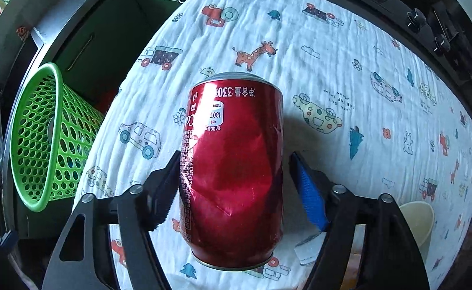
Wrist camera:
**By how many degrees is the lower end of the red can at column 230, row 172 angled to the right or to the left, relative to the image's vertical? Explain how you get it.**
Ends: lower column 230, row 270; upper column 232, row 72
Result: 1 deg left

